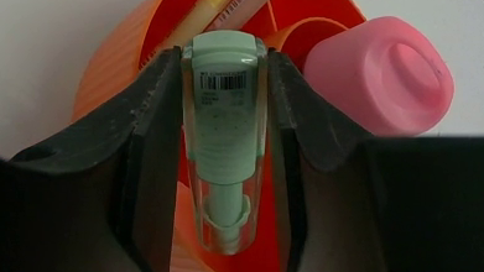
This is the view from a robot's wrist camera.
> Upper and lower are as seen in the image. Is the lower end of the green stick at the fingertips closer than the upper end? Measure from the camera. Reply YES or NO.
NO
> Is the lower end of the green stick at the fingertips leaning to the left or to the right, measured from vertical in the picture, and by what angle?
0 degrees
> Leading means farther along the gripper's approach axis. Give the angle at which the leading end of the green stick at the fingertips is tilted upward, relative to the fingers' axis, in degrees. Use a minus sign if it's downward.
64
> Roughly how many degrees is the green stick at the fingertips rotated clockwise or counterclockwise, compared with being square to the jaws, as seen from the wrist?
CW by 2 degrees
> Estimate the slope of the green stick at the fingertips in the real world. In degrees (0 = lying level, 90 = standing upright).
40 degrees
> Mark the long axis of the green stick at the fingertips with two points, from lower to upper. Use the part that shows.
(225, 255) and (225, 30)
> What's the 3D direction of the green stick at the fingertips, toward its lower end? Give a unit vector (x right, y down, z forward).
x=-0.01, y=0.77, z=0.64
